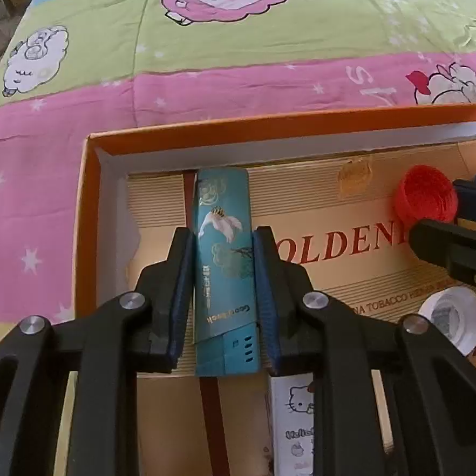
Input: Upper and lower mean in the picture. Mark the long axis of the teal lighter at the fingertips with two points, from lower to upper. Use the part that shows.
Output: (229, 375) and (220, 168)
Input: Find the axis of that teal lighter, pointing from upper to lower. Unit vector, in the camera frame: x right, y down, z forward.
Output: (0.06, 0.92, -0.38)
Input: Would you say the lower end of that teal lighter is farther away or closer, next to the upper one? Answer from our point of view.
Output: Closer.
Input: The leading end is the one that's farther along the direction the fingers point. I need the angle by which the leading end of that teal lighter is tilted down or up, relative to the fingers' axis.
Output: Up by 37 deg.
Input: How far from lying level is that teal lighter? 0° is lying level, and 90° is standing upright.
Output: 4 deg.
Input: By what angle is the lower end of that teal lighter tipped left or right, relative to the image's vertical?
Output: Right by 3 deg.
